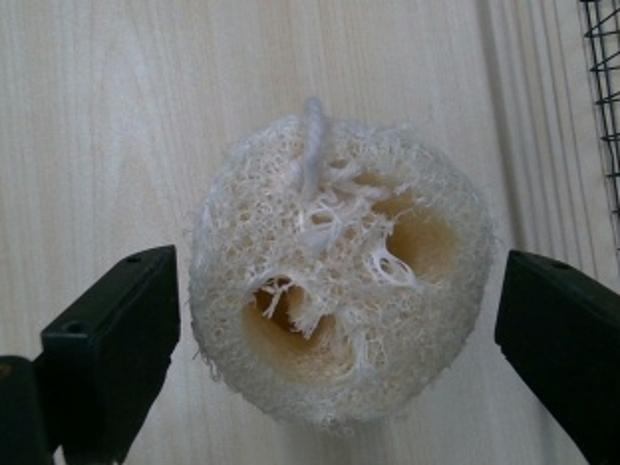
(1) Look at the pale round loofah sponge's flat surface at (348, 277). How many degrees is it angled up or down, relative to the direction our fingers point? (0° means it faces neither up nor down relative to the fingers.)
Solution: Up by 9°.
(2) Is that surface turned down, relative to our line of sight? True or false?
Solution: True.
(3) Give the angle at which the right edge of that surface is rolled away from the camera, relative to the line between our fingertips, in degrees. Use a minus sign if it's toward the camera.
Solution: 6
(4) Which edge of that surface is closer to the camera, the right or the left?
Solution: The left edge.
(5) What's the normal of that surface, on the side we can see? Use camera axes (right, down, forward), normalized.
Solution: [0.15, 0.14, -0.98]
